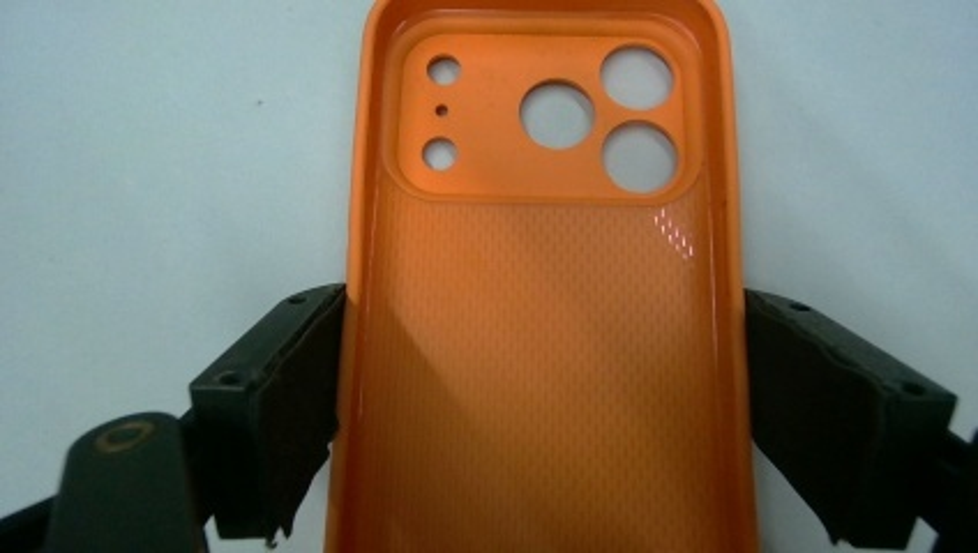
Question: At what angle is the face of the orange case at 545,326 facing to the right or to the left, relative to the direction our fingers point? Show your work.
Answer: Normal (right, down, forward): (-0.02, -0.21, -0.98)
Fingers: (0.00, -0.31, 0.95)
Result: 2 degrees left

